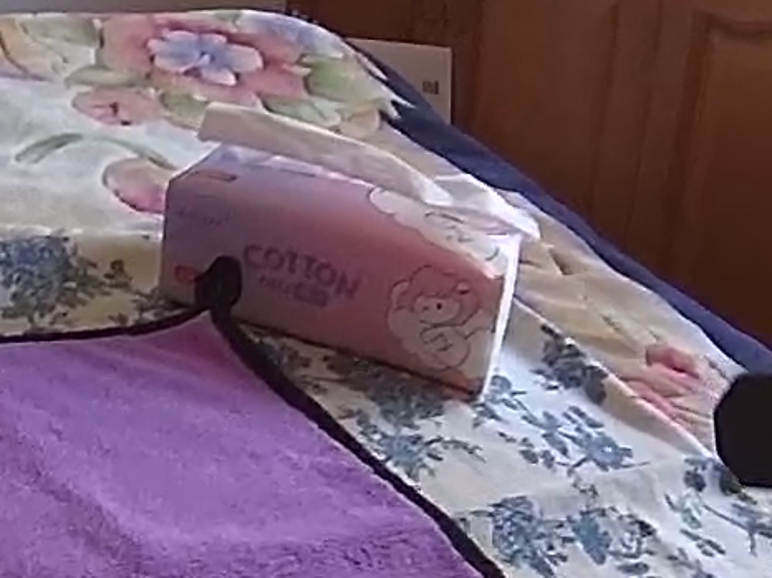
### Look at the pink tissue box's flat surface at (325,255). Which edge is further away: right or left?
Left.

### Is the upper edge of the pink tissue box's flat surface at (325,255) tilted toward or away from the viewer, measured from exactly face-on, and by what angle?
14° toward.

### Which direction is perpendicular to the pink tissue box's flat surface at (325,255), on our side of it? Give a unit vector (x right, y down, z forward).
(-0.19, 0.26, -0.95)

